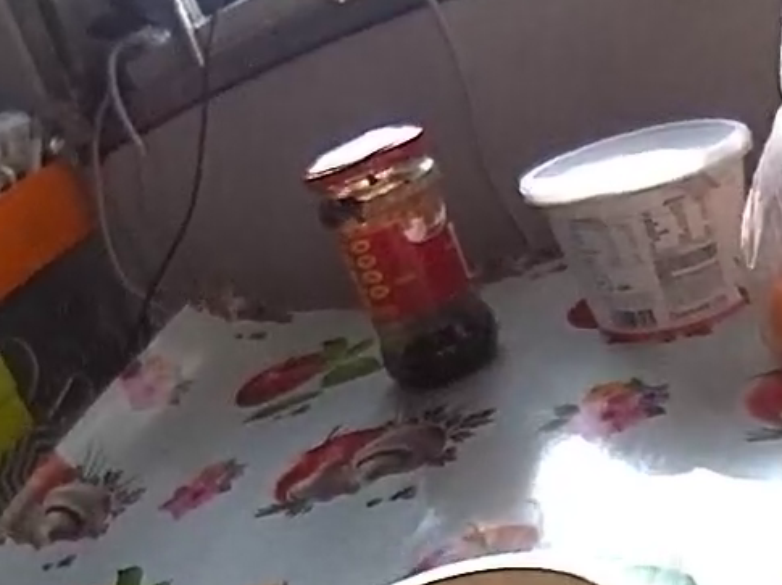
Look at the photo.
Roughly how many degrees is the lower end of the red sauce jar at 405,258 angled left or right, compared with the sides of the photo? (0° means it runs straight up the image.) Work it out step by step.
Ends: lower 455,380; upper 357,136
Result: right by 22 degrees

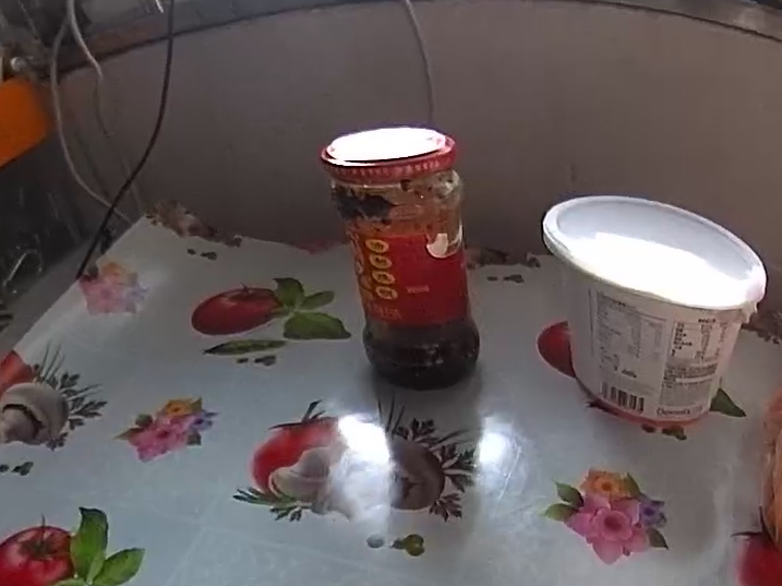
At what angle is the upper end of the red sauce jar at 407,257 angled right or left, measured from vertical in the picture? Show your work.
Ends: upper 377,128; lower 429,389
Result: left by 11 degrees

